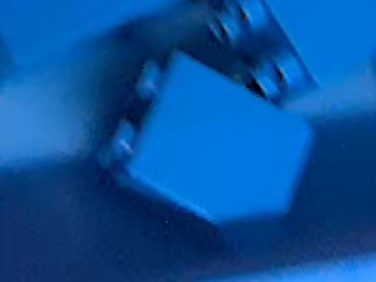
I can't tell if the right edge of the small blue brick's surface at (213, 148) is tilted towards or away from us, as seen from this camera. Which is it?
away

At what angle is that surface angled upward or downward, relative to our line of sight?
7° up

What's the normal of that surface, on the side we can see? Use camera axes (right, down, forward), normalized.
x=0.29, y=-0.12, z=-0.95

